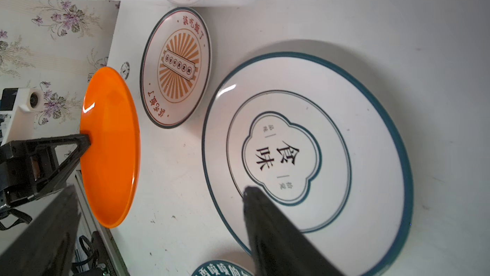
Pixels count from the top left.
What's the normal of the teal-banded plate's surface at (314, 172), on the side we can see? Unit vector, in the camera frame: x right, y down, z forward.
x=-0.57, y=0.03, z=-0.82
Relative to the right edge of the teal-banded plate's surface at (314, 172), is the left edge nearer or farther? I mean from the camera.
Farther
